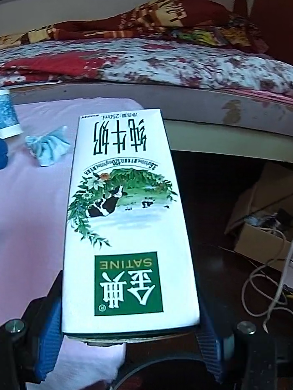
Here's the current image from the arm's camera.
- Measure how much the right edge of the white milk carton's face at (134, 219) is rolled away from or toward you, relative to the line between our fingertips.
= Toward me by 6°
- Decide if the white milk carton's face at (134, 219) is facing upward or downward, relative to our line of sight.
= Upward
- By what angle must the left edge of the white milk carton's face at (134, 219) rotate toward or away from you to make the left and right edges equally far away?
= Turn it toward me by 5°
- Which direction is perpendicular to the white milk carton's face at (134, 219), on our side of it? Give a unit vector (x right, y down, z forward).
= (-0.04, -0.54, -0.84)
